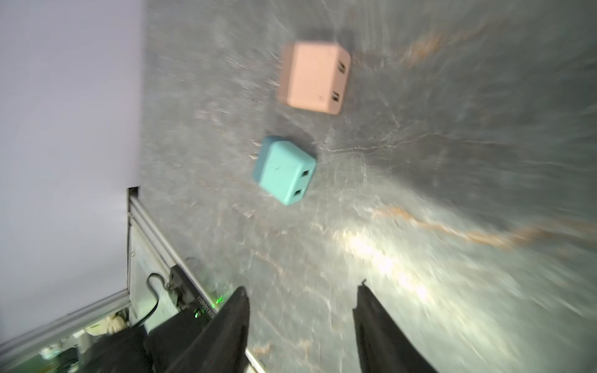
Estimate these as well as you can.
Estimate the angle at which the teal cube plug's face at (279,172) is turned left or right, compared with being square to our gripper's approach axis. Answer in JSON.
{"direction": "left", "degrees": 31}
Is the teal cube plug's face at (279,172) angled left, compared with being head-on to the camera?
yes
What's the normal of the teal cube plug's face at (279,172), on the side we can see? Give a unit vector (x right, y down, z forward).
(-0.51, 0.13, -0.85)
